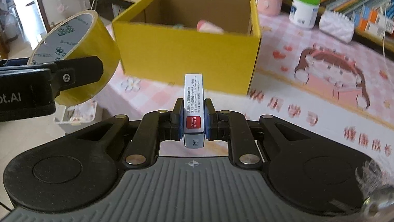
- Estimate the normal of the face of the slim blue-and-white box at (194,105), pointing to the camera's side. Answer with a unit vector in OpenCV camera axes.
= (-0.04, -0.61, -0.79)
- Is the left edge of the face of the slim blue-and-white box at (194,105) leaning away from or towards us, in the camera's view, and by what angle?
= Away by 4°.
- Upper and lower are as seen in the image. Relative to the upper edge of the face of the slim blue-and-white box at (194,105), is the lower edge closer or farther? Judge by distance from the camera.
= Closer.
